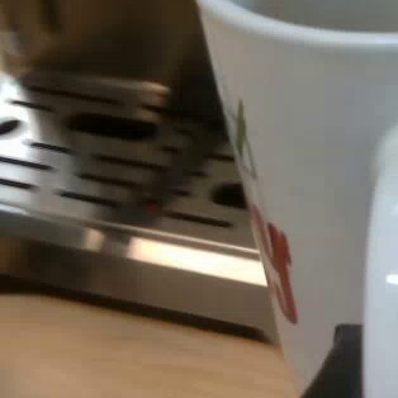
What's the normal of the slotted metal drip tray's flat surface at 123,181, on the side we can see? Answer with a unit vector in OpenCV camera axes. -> x=-0.17, y=-0.74, z=-0.65
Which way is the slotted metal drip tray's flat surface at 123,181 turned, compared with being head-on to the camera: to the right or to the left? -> left
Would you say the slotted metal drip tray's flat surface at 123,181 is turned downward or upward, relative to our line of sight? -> up
